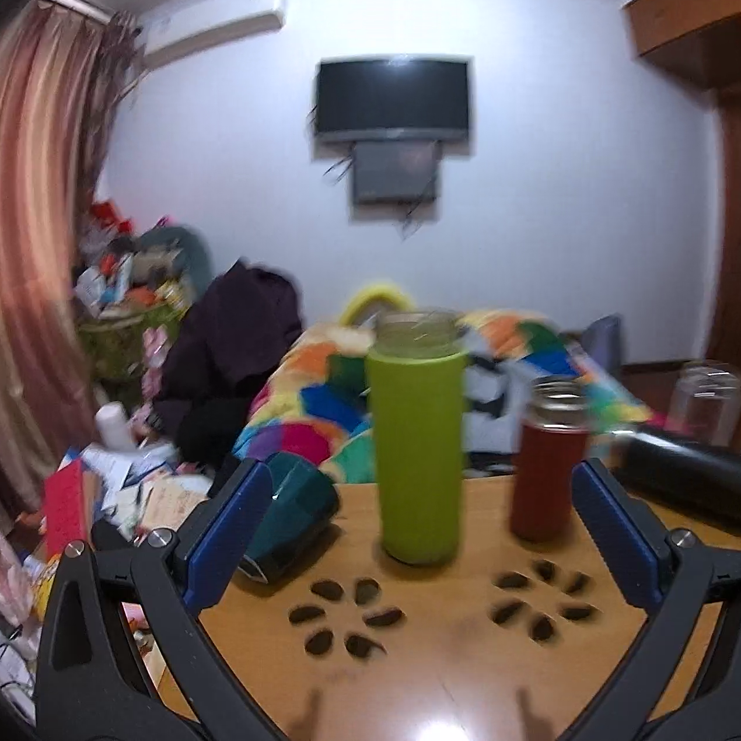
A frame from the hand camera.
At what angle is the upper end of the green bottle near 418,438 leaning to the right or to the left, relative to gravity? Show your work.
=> Ends: upper 419,311; lower 417,564
Axis, lower to upper (right, down, forward): x=-0.03, y=-0.96, z=-0.29
Up: x=-0.06, y=-0.95, z=-0.32
Result: right by 2 degrees
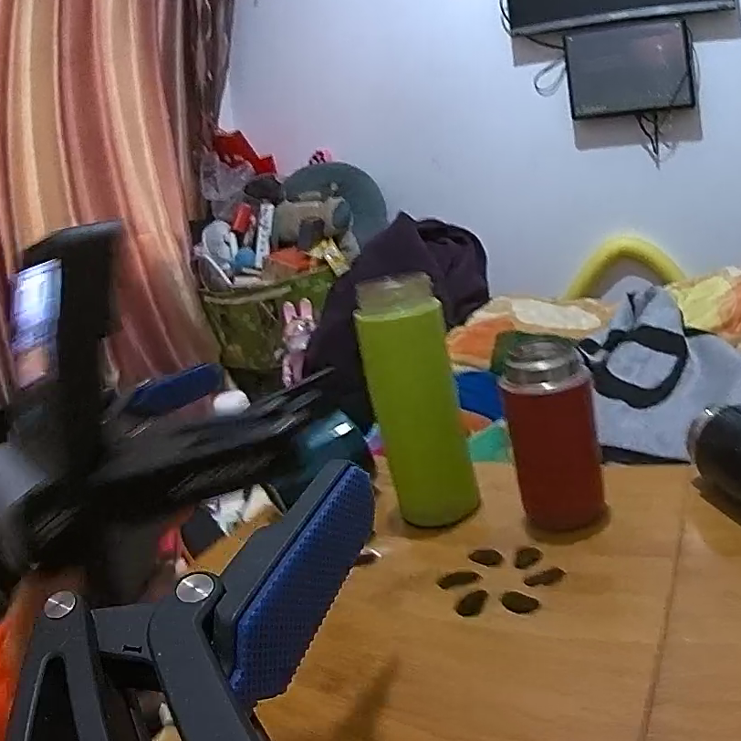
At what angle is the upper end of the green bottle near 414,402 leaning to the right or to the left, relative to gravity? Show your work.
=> Ends: upper 393,277; lower 442,526
Axis, lower to upper (right, down, forward): x=-0.19, y=-0.96, z=-0.22
Up: x=-0.19, y=-0.95, z=-0.25
Result: 0 degrees
